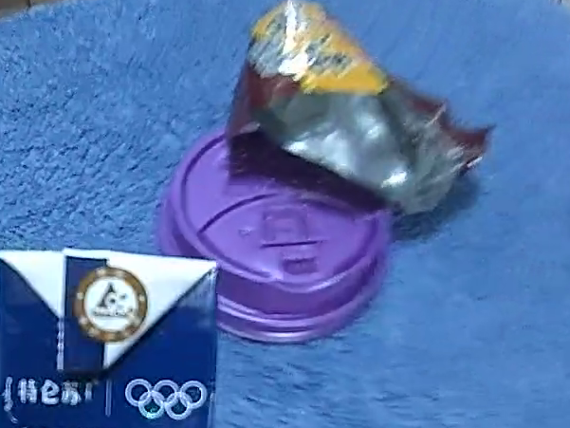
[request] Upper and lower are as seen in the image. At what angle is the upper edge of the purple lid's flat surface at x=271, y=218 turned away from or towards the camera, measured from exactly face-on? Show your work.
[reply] Normal (right, down, forward): [0.14, -0.58, -0.80]
Result: Away from the camera by 36 deg
